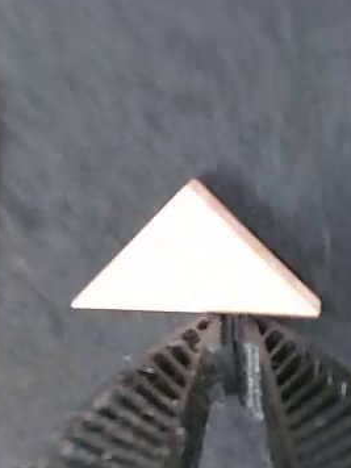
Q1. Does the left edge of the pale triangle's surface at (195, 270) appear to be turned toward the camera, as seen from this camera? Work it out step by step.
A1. Normal (right, down, forward): [-0.27, 0.41, -0.87]
Result: no

